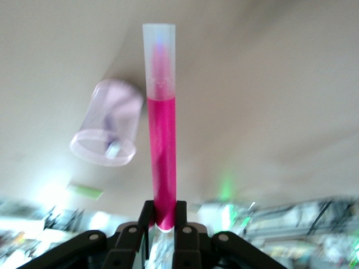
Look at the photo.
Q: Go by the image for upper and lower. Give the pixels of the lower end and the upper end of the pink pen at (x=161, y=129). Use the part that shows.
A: (x=165, y=231) and (x=157, y=23)
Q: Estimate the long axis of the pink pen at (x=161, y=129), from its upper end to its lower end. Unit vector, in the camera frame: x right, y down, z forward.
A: x=0.00, y=0.91, z=0.40
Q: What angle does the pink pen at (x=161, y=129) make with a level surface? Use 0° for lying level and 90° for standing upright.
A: 33 degrees.
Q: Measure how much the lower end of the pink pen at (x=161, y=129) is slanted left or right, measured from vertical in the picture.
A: 2 degrees right.
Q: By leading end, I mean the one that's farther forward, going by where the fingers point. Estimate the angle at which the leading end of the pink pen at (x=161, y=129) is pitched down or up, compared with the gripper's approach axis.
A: 73 degrees down.
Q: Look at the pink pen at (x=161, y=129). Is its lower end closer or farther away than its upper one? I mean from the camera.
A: Farther away.
